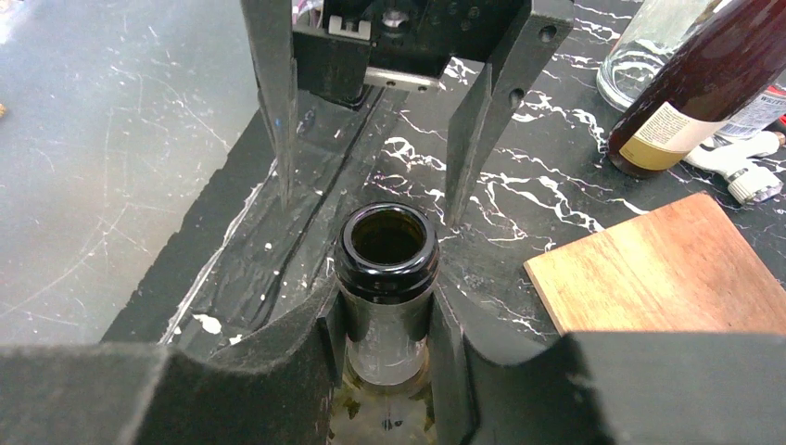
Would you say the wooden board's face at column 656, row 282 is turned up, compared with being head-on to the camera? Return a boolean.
true
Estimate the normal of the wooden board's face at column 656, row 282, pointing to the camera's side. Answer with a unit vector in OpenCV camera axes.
x=0.02, y=-0.40, z=-0.92
